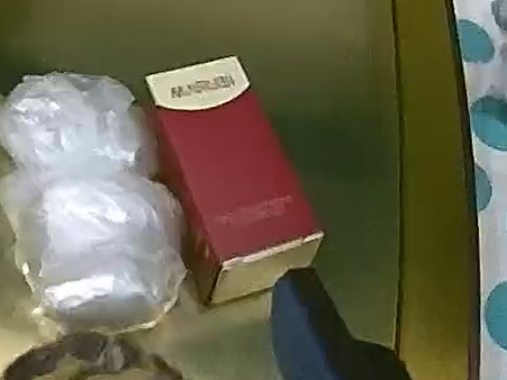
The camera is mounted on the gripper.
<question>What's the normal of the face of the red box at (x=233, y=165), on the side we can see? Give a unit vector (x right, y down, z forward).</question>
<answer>x=0.15, y=-0.49, z=-0.86</answer>
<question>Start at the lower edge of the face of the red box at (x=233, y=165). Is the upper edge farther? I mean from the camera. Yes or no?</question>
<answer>Yes.</answer>
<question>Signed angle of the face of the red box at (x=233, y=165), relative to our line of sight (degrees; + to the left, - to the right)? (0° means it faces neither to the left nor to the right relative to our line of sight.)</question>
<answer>-8</answer>
